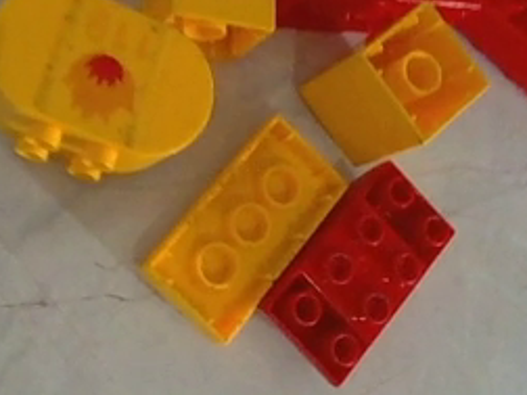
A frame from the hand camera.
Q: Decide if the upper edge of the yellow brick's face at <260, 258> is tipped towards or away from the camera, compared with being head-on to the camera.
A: Away.
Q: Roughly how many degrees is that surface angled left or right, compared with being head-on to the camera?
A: Right by 19°.
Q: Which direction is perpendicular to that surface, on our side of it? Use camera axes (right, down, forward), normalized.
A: [0.32, -0.23, -0.92]
